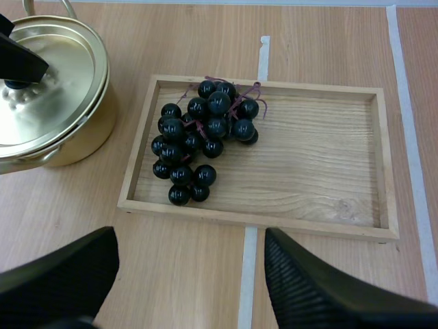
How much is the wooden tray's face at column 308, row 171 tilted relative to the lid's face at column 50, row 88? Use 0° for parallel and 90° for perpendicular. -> 3°
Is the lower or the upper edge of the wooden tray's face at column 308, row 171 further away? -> upper
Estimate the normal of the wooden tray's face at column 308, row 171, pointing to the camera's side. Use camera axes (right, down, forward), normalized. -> (-0.08, -0.35, -0.93)
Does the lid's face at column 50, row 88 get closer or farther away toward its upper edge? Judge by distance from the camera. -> farther away
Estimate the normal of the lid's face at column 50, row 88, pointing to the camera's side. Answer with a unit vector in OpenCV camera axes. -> (-0.04, -0.38, -0.92)
